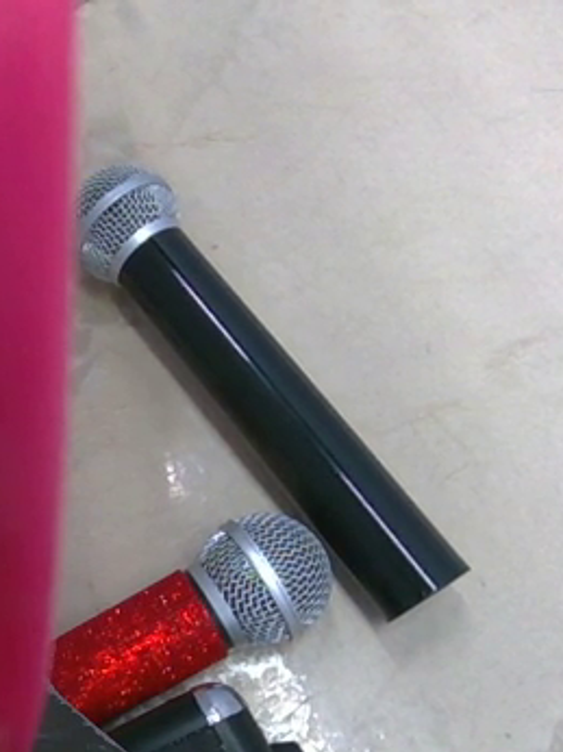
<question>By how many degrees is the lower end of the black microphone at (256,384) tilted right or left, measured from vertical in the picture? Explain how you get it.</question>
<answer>Ends: lower (427,598); upper (89,179)
Result: 39° right</answer>
